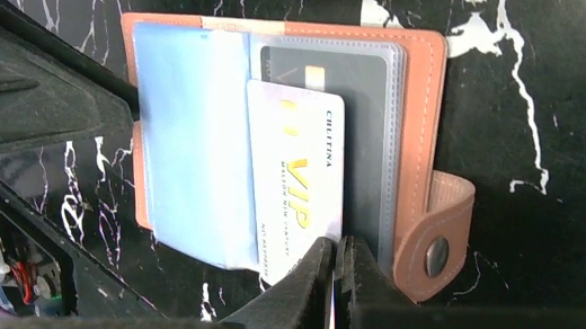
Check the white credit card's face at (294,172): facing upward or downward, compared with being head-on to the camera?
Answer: Down.
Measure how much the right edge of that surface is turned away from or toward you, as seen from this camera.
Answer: Toward by 45°.
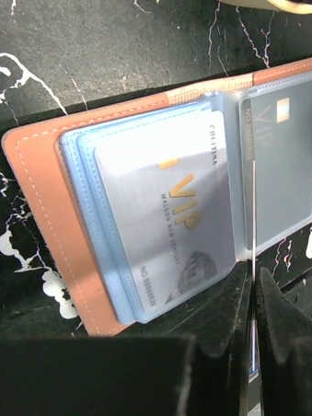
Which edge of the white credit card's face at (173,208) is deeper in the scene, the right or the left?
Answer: Right.
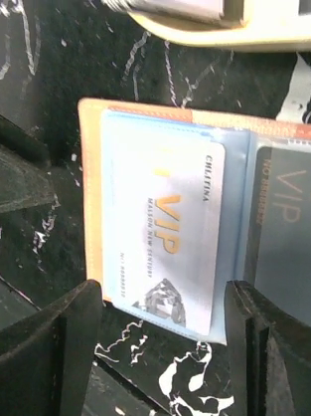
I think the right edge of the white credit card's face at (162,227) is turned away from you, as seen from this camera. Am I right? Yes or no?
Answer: No.
